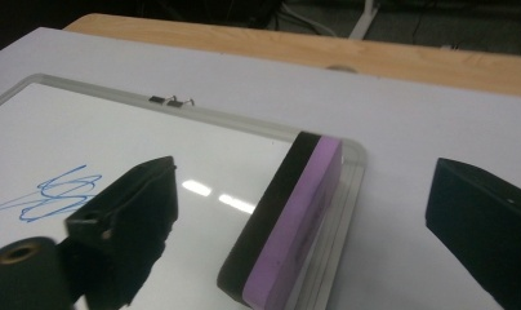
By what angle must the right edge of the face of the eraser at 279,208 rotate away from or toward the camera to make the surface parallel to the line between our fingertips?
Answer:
Turn it away from the camera by 10°
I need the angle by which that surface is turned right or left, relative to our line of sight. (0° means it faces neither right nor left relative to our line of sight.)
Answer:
Left by 9°
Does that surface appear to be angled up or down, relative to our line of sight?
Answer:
Up
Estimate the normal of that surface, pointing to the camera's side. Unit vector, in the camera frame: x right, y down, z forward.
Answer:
x=-0.20, y=-0.61, z=-0.76
